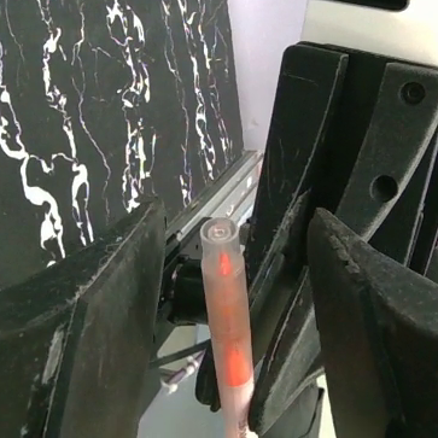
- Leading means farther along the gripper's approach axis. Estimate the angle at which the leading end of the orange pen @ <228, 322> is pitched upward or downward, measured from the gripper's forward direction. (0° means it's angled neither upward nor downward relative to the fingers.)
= Up by 74°
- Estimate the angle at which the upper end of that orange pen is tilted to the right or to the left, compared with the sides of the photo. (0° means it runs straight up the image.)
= Left by 7°
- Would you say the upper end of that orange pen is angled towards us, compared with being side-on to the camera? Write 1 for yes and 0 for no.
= 1
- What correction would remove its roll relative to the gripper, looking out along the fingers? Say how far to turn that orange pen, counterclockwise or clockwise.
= Turn it CW by 3°
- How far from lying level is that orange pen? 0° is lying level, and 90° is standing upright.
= 7°
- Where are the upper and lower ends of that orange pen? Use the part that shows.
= <216, 218> and <242, 437>
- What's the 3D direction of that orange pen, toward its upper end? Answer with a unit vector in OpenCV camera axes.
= x=-0.09, y=-0.75, z=-0.65
